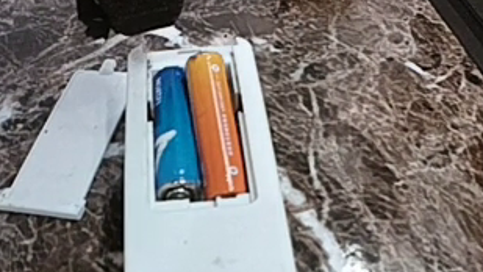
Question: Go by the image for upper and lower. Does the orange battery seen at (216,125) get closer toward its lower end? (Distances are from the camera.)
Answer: yep

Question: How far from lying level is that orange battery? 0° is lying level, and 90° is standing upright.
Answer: 8 degrees

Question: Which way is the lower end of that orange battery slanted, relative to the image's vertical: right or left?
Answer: right

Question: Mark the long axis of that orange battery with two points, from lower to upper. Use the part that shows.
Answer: (228,197) and (204,53)

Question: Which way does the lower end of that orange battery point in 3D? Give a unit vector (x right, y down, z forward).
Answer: (0.15, 0.79, -0.60)

